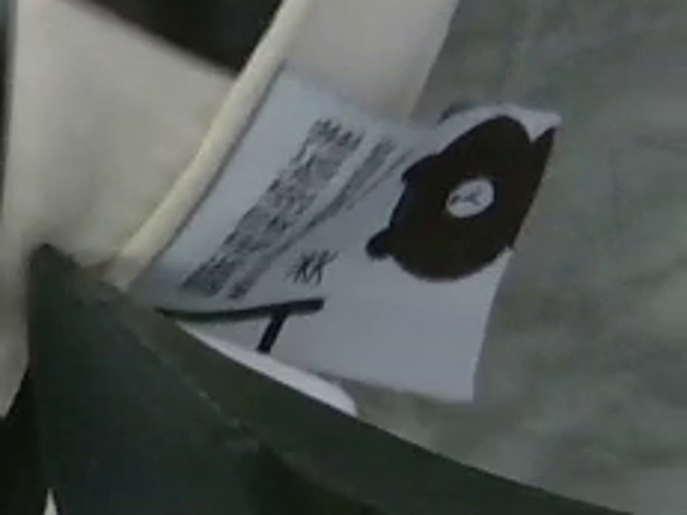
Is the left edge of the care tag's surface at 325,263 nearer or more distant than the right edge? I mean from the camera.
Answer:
Nearer
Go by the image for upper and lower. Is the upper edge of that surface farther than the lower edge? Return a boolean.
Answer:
False
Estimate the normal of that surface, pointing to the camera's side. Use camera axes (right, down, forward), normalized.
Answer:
(0.45, 0.57, -0.69)
